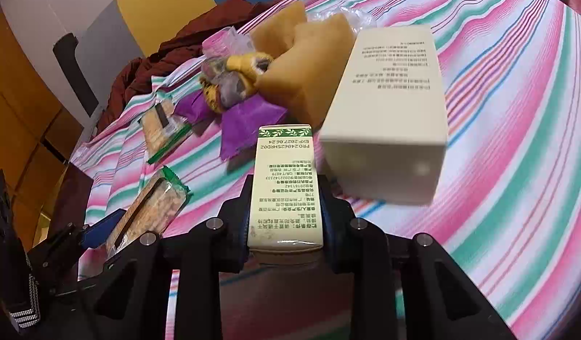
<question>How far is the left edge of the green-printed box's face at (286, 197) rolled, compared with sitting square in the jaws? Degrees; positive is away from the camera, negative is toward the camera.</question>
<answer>2</answer>
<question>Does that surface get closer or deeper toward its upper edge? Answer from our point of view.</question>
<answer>deeper</answer>
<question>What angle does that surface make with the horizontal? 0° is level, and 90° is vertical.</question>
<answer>20 degrees</answer>
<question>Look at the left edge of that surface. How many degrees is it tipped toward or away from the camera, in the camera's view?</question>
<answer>away by 2 degrees</answer>
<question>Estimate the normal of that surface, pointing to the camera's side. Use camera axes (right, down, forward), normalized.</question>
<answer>(-0.02, -0.59, -0.81)</answer>
